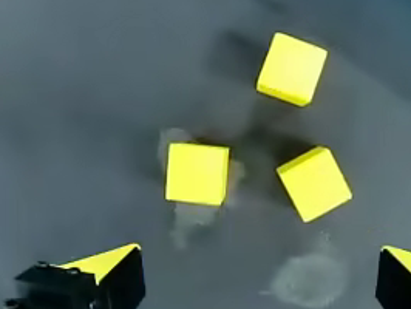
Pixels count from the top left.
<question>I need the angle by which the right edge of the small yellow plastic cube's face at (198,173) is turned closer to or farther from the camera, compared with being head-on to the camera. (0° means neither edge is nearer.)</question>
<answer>Closer to the camera by 9 degrees.</answer>
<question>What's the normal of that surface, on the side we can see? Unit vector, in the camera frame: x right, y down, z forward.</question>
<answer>x=-0.13, y=0.05, z=-0.99</answer>
